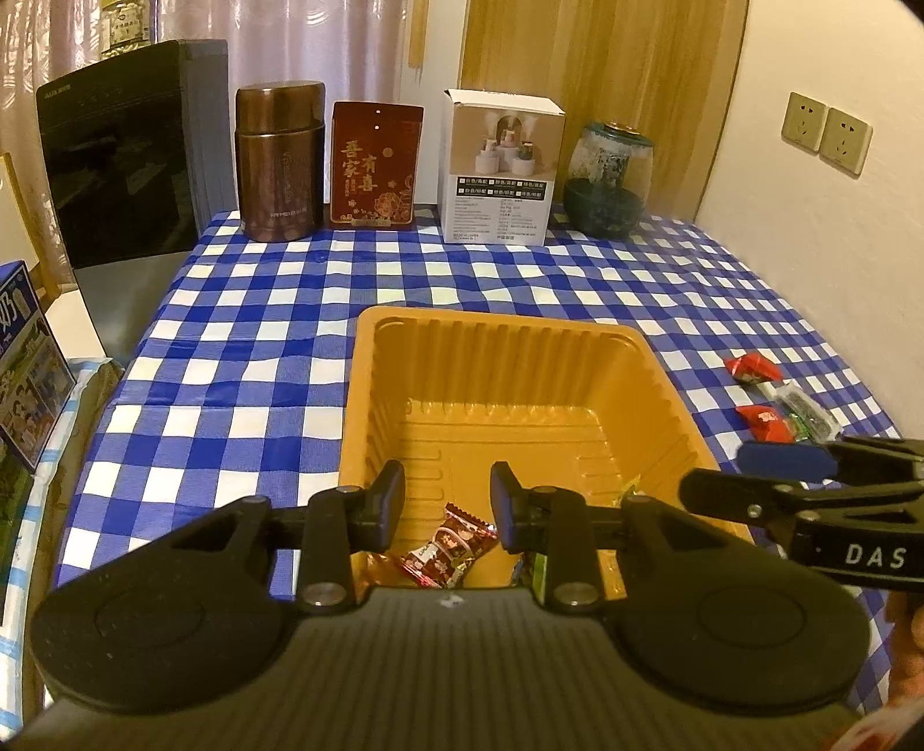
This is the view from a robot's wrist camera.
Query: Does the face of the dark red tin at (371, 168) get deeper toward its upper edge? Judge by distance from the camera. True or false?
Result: false
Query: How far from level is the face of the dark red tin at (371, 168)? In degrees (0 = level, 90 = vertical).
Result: 90°
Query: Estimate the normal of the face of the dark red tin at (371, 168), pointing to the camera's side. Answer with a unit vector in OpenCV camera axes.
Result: (0.18, 0.68, -0.71)
